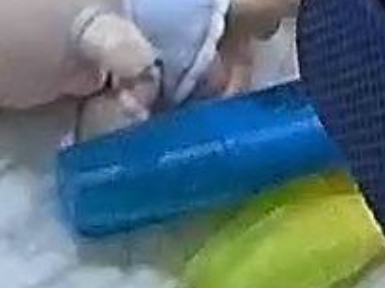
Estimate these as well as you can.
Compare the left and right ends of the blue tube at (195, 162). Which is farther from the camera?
Right.
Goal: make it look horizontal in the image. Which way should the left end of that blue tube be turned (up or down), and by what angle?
Turn it up by 18 degrees.
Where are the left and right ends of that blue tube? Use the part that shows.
(54, 204) and (333, 115)
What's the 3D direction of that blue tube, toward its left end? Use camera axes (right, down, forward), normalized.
x=-0.94, y=0.28, z=-0.20
